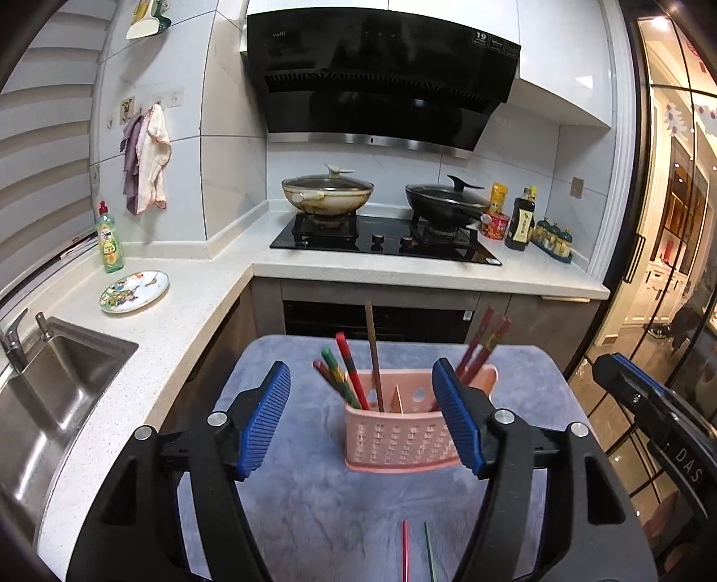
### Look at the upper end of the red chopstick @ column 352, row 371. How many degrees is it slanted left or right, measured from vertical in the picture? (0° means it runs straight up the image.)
20° left

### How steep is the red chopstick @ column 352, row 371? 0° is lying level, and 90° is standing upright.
74°

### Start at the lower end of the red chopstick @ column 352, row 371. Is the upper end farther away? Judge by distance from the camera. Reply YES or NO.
NO

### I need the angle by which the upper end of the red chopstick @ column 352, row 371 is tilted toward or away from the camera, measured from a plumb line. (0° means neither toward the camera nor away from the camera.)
0°

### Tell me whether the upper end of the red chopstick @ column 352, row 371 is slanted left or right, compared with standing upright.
Left

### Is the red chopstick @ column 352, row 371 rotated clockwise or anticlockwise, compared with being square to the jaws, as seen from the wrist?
Anticlockwise

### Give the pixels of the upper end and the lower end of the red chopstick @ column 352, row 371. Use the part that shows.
column 338, row 332 and column 366, row 410

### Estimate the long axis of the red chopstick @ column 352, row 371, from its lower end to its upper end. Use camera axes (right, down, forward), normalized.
x=-0.22, y=-0.85, z=-0.48

